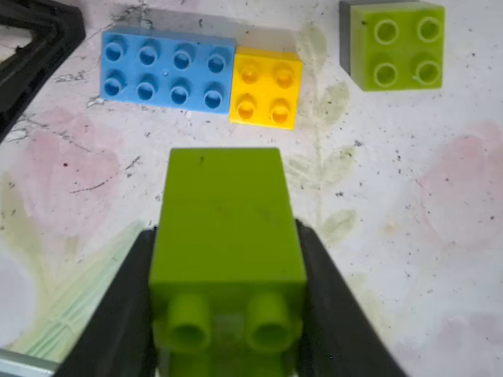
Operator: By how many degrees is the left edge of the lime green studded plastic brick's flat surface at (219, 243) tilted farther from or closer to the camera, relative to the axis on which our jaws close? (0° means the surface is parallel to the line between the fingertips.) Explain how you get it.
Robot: Normal (right, down, forward): [0.06, -0.70, -0.71]
Line between the fingertips: [1.00, 0.00, 0.07]
Result: 0 deg
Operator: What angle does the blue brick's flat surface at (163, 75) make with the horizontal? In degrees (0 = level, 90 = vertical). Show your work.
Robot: Normal (right, down, forward): [-0.01, 0.53, -0.85]
Up: [0.01, 0.51, -0.86]
Result: 2 deg
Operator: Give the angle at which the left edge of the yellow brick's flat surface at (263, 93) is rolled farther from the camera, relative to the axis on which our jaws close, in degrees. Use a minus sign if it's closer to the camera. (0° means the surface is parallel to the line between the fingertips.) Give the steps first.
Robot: Normal (right, down, forward): [0.02, 0.52, -0.86]
Line between the fingertips: [1.00, 0.00, 0.07]
Result: 2
